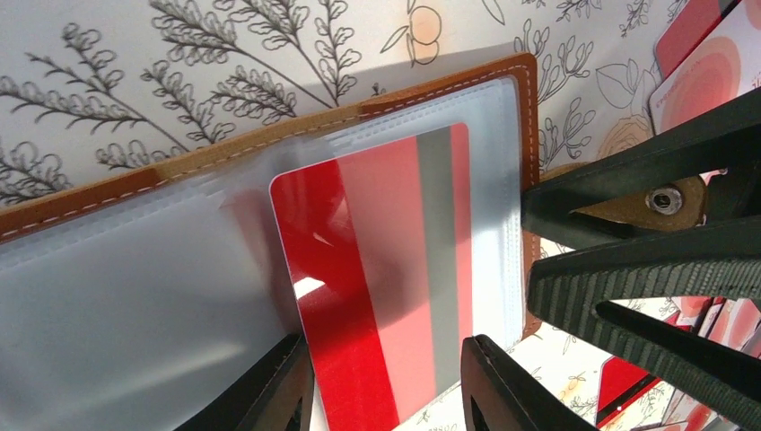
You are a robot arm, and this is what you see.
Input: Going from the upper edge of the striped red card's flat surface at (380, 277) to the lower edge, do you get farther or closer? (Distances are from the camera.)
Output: farther
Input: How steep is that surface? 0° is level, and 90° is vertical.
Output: 5 degrees
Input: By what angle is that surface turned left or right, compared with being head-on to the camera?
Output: 35 degrees right
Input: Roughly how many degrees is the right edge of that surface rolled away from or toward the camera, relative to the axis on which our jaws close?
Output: 33 degrees away
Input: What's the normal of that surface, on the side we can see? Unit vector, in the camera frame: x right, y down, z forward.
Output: [0.53, 0.27, -0.81]
